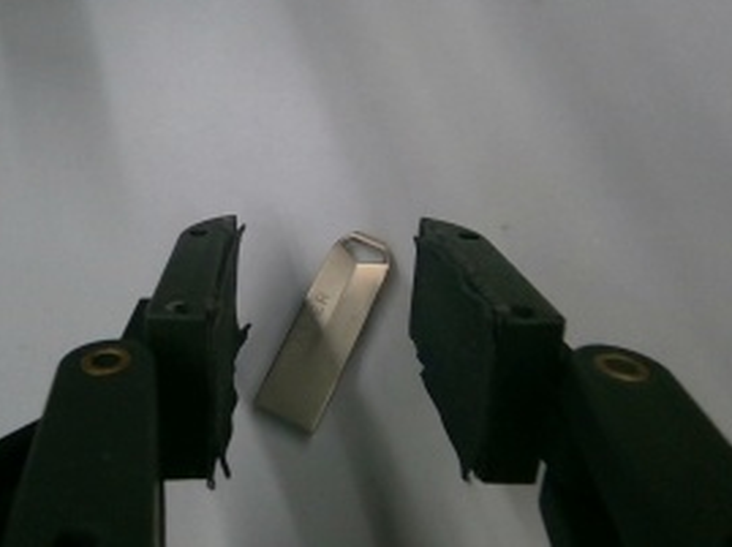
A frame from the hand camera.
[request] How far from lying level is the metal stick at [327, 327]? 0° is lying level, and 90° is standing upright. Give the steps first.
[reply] Ends: upper [368, 235]; lower [284, 422]
Axis, lower to upper (right, down, forward): (0.38, -0.85, 0.37)
Up: (0.06, -0.30, -0.95)
Result: 4°
